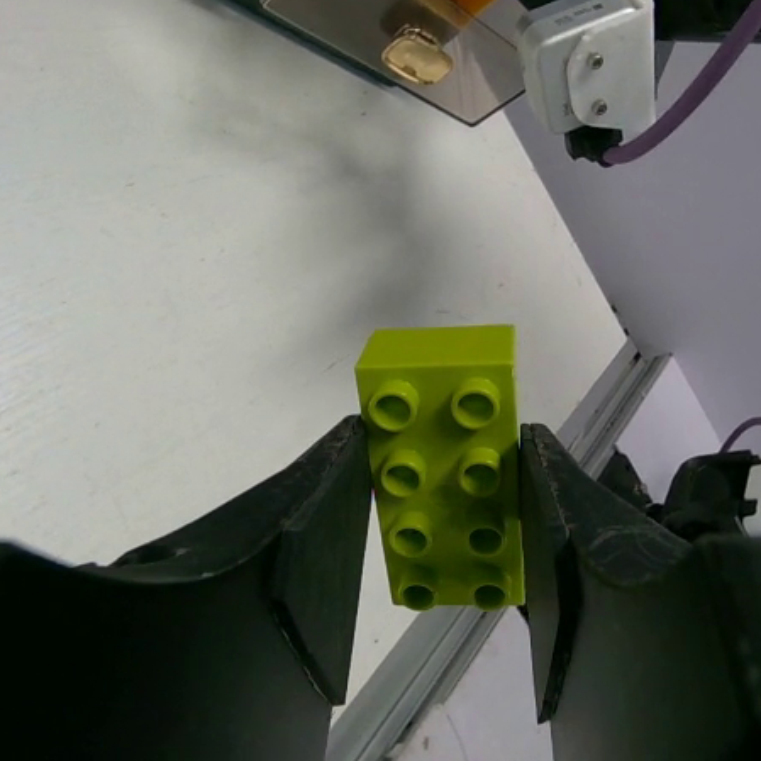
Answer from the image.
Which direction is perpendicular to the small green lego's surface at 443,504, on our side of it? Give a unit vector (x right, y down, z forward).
[-0.16, 0.40, -0.90]
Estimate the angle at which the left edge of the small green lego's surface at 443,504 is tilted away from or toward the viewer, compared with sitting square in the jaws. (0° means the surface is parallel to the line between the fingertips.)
2° away from the viewer
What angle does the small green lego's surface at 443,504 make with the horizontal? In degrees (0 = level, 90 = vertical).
62°
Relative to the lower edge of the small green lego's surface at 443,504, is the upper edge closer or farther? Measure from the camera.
closer
